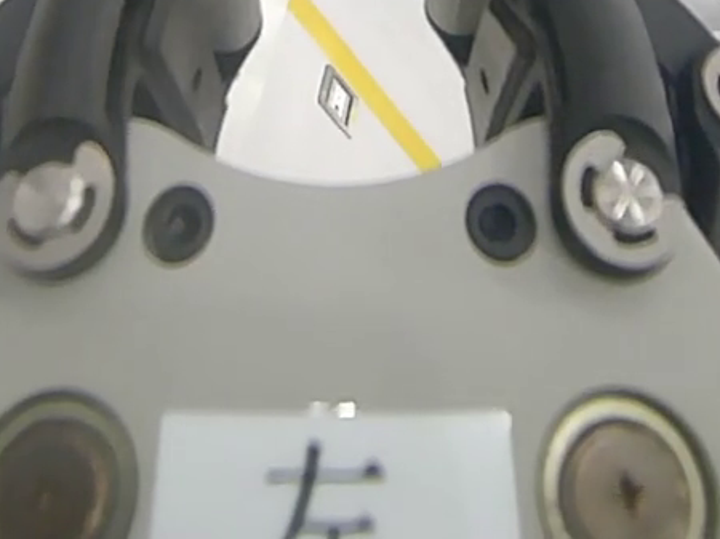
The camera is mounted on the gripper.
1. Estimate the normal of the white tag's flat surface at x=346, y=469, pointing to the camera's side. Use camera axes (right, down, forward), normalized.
(0.00, -0.25, -0.97)
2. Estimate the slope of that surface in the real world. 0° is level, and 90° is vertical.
57°
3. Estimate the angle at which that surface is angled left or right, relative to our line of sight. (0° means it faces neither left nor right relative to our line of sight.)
1° left
